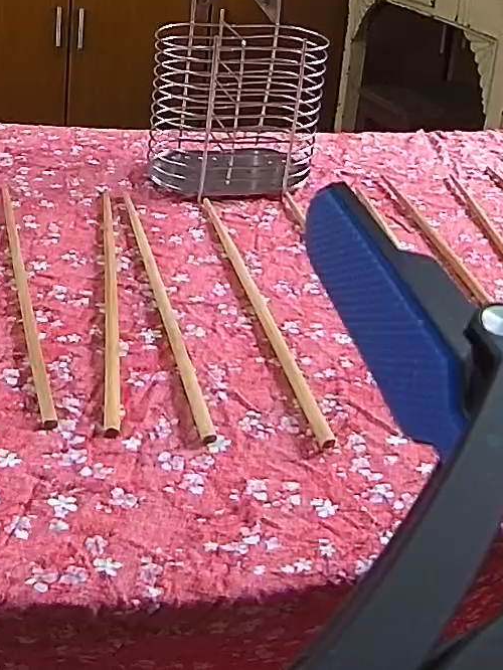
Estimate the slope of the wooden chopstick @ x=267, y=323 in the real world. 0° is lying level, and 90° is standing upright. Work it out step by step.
Ends: lower x=328, y=446; upper x=204, y=198
Axis, upper to lower (right, down, forward): [0.29, 0.63, -0.72]
Up: [0.18, -0.77, -0.61]
Result: 1 degree
